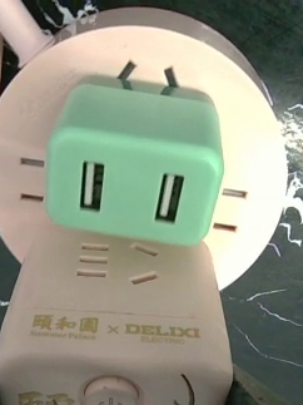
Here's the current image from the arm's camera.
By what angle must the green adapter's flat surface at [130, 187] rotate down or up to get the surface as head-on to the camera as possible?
turn it up by 25°
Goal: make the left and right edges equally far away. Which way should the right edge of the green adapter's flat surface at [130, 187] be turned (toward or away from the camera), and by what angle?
turn it away from the camera by 4°
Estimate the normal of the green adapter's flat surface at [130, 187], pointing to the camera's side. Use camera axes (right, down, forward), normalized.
(-0.03, 0.45, -0.89)
